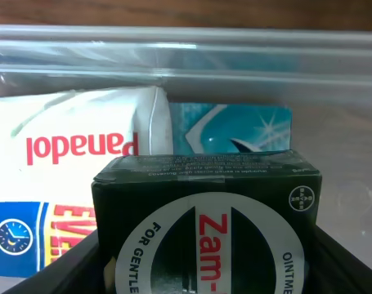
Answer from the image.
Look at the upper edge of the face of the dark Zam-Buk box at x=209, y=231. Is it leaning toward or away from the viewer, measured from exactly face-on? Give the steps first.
Normal (right, down, forward): (-0.06, 0.23, -0.97)
Result: toward
